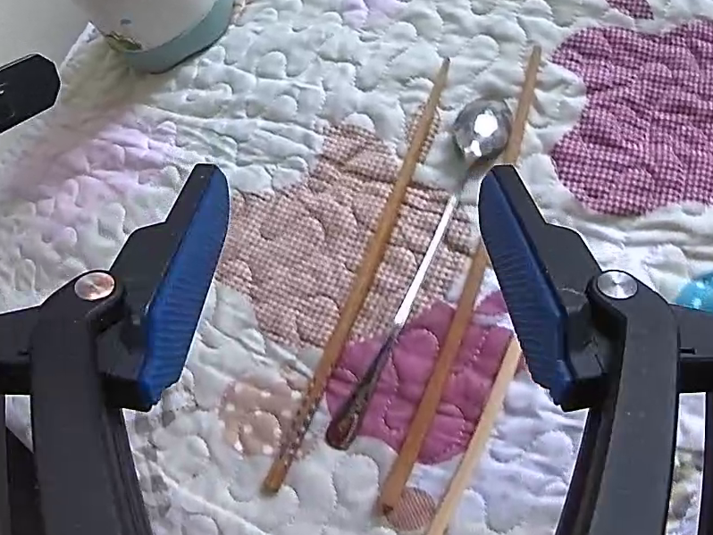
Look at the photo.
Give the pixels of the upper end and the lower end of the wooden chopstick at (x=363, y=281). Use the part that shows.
(x=448, y=58) and (x=266, y=493)
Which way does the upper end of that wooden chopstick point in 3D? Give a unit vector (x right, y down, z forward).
[0.37, -0.92, 0.14]
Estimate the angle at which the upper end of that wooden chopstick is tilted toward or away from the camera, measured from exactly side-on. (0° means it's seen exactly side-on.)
away from the camera by 9 degrees
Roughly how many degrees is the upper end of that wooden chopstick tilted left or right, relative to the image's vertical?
right by 23 degrees
